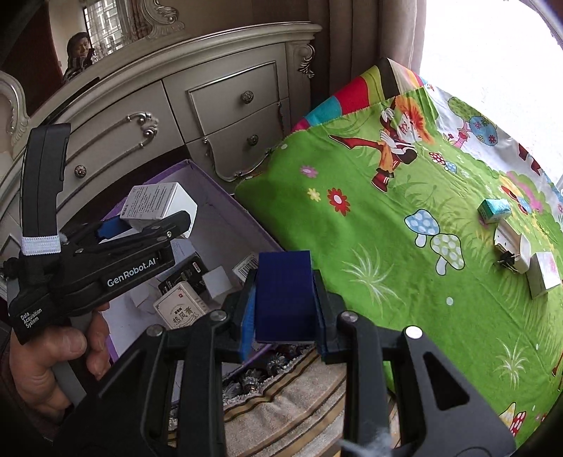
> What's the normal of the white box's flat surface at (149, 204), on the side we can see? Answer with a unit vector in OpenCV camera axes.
(-0.16, -0.43, -0.89)
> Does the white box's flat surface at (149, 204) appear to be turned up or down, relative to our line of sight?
up
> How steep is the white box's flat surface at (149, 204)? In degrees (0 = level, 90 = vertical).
10°
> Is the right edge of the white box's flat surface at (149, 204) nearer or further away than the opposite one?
nearer
